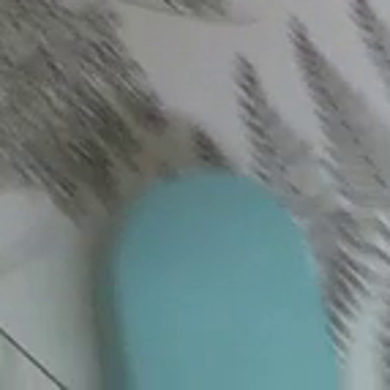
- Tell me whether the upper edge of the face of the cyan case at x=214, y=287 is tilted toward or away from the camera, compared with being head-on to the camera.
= away
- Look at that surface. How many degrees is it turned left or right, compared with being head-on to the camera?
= 16 degrees right
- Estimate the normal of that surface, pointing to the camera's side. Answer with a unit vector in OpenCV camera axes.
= (0.26, -0.25, -0.93)
